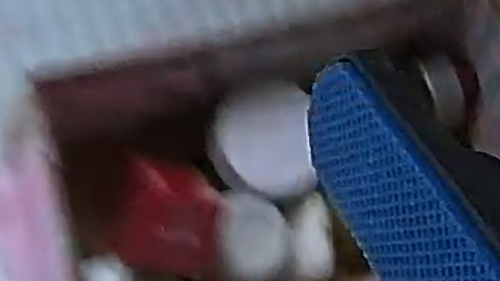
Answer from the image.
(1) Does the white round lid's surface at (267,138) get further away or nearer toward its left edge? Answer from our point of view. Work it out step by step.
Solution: Normal (right, down, forward): (0.38, -0.32, -0.87)
Result: Nearer
